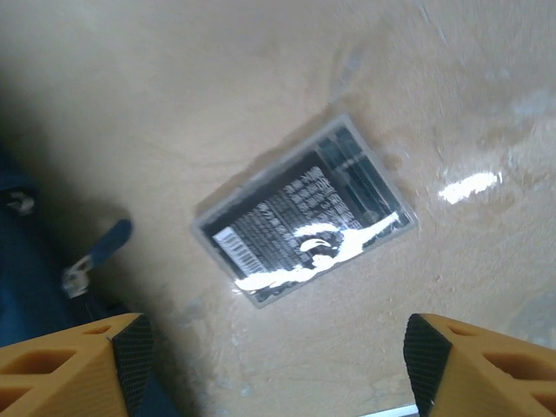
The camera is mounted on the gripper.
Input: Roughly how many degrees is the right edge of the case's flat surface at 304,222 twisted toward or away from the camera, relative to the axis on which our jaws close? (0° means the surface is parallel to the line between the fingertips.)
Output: 8° toward
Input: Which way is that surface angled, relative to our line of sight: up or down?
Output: Down
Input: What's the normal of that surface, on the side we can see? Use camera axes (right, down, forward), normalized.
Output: (-0.15, 0.45, -0.88)
